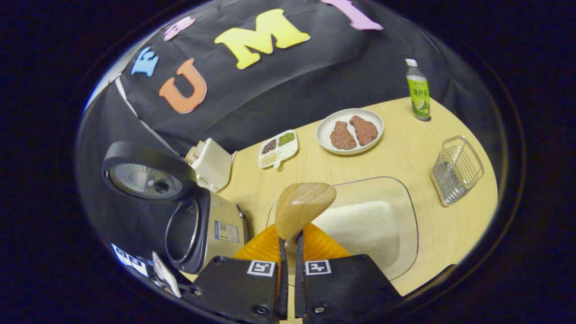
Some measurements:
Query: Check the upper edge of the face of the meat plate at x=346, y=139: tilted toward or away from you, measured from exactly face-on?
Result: Away from me
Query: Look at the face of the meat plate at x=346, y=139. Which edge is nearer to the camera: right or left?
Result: The right edge
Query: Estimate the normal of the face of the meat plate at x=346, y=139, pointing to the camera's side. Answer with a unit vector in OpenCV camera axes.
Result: x=-0.52, y=-0.57, z=-0.64
